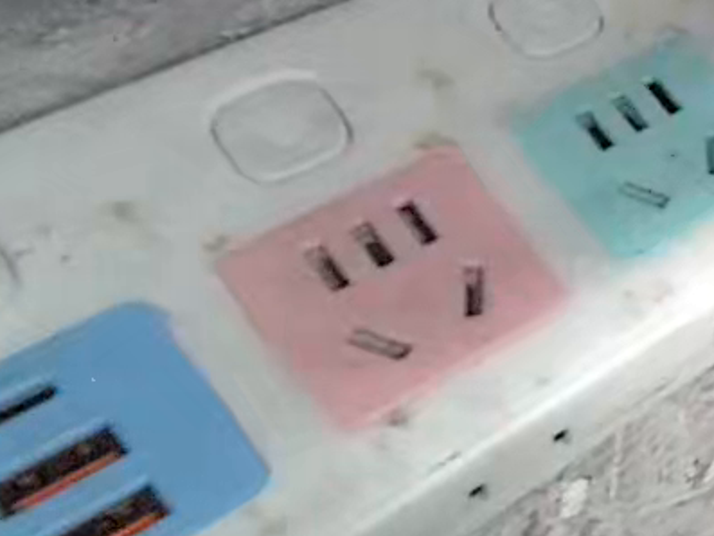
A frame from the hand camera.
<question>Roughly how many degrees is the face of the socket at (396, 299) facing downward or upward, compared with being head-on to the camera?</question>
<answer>27 degrees up</answer>
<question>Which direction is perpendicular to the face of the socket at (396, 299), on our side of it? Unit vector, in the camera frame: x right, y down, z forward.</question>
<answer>(-0.14, -0.47, -0.87)</answer>
